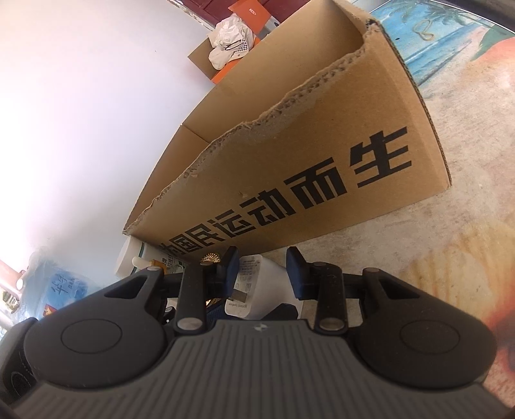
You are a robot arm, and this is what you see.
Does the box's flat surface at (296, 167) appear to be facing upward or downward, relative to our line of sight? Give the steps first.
Normal (right, down, forward): [-0.13, 0.85, -0.51]
Result: down
